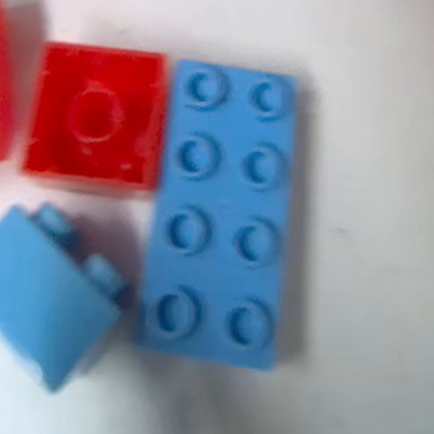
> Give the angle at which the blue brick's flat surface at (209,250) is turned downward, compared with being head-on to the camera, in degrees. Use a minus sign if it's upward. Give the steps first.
Normal (right, down, forward): (0.07, -0.11, -0.99)
Result: -4
